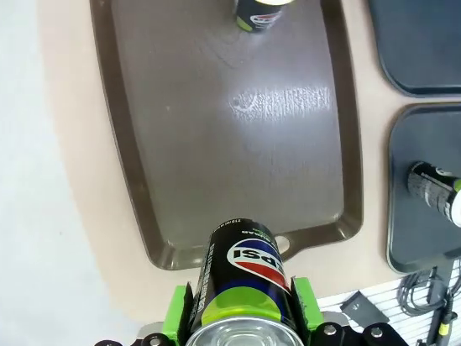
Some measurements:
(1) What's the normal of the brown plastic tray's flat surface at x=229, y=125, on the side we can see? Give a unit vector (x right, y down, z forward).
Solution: (0.03, 0.25, -0.97)
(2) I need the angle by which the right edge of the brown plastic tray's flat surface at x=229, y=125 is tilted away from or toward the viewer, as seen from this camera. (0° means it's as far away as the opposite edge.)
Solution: Away from the viewer by 1°.
